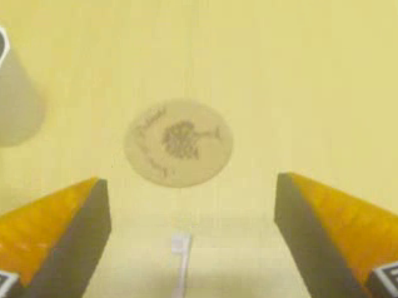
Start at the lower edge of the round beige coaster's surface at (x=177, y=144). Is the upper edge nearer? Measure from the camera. No
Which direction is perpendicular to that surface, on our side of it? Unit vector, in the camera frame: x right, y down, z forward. [0.03, -0.39, -0.92]
